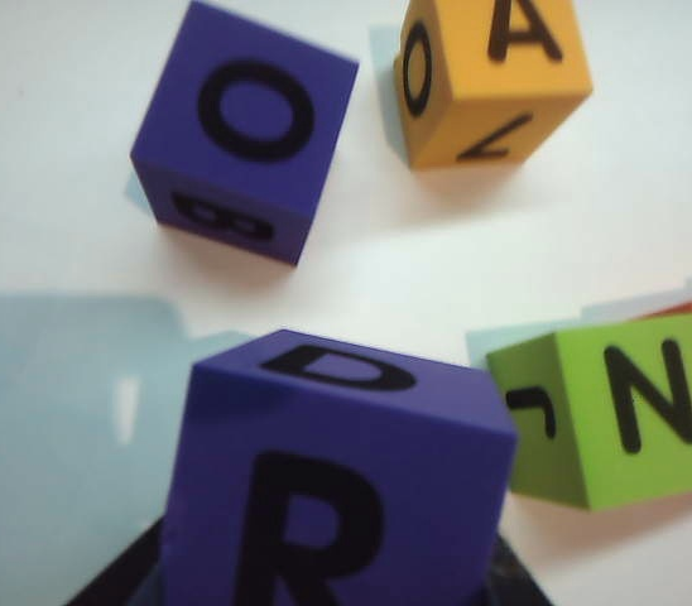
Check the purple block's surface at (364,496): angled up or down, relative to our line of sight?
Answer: down
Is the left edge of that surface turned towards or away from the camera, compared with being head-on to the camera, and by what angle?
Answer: 6 degrees away
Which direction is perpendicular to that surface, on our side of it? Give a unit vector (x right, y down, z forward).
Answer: (-0.13, 0.13, -0.98)
